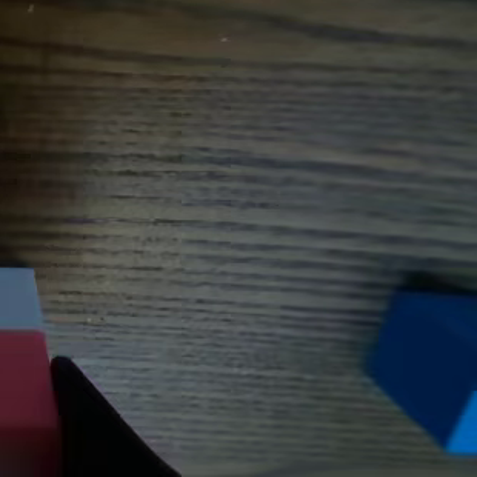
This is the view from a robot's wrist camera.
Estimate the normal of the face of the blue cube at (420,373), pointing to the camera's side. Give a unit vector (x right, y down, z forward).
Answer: [-0.87, -0.09, -0.48]
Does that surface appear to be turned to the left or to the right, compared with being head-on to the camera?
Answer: To the left.
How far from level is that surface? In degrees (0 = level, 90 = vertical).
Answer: 89°.
